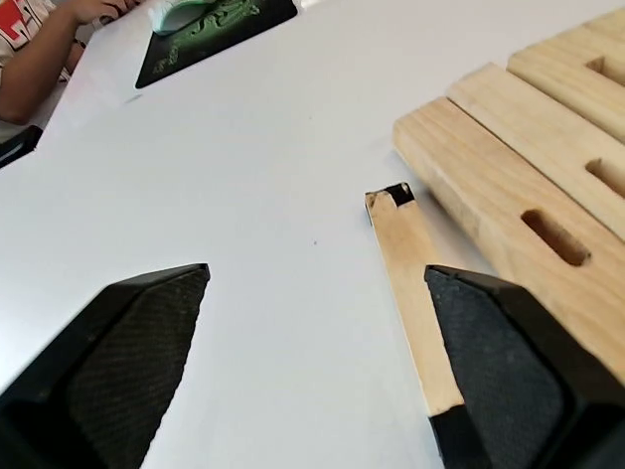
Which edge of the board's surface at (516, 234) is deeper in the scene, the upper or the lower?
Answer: the upper edge
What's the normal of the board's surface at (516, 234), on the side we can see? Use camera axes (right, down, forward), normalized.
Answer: [-0.29, -0.58, -0.76]
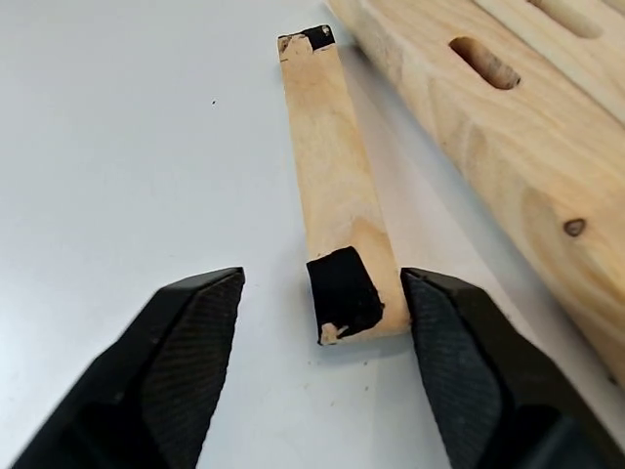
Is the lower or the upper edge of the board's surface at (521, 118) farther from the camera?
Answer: the upper edge
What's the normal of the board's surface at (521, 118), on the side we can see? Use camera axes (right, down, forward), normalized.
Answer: [-0.18, -0.49, -0.85]
